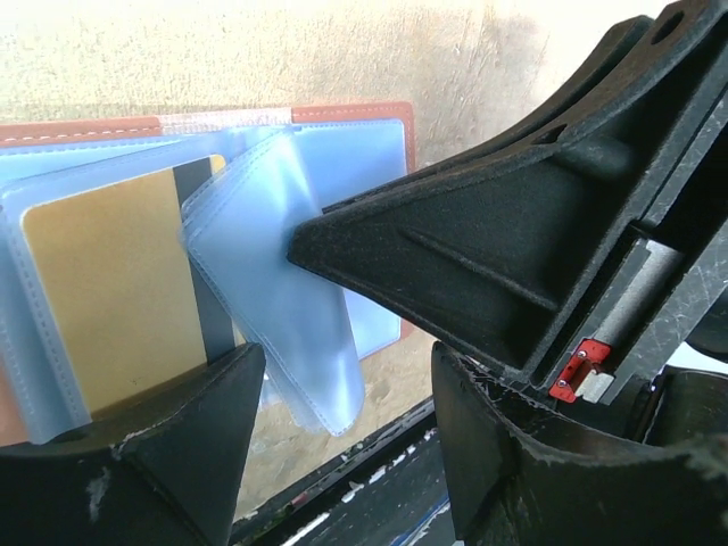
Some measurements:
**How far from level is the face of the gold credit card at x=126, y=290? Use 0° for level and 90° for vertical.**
3°

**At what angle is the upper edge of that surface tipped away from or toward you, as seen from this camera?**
17° toward me

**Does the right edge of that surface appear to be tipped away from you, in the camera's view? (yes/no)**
yes

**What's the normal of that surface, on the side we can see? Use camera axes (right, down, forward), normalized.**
[0.65, 0.25, -0.71]

